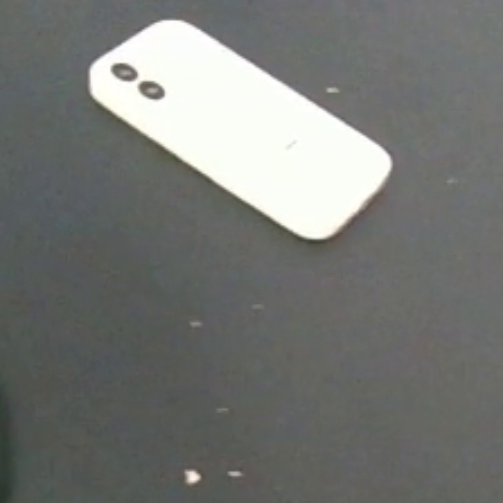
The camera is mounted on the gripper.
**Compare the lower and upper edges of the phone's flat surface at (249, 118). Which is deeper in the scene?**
The upper edge.

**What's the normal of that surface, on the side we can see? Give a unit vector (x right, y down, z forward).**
[0.19, -0.68, -0.71]

